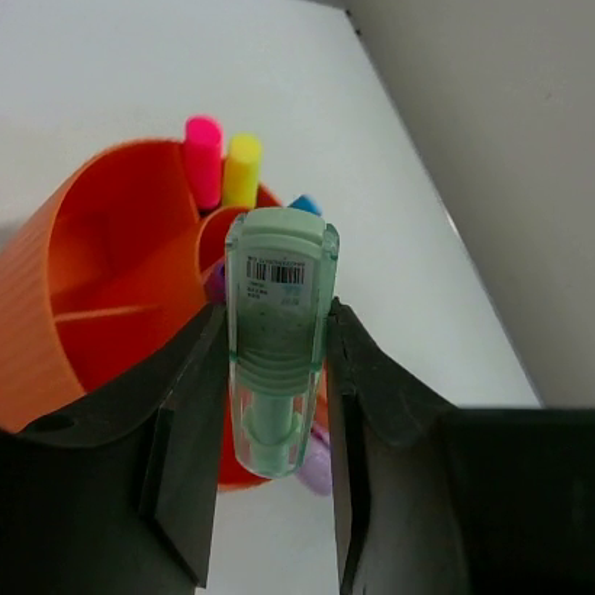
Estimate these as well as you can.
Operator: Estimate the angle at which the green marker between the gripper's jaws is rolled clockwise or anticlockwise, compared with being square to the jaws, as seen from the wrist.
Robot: 4 degrees clockwise
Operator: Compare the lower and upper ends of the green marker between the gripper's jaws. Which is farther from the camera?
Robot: the lower end
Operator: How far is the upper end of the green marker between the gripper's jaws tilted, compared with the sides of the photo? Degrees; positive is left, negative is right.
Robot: -3
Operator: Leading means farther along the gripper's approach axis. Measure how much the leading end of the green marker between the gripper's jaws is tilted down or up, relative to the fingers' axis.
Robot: 68 degrees up
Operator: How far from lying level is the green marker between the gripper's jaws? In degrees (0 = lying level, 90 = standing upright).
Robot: 42 degrees
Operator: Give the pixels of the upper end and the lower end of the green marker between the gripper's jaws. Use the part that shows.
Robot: <284, 207> and <268, 476>
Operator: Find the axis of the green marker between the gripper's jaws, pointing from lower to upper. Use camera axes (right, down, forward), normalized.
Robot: x=0.06, y=-0.84, z=-0.55
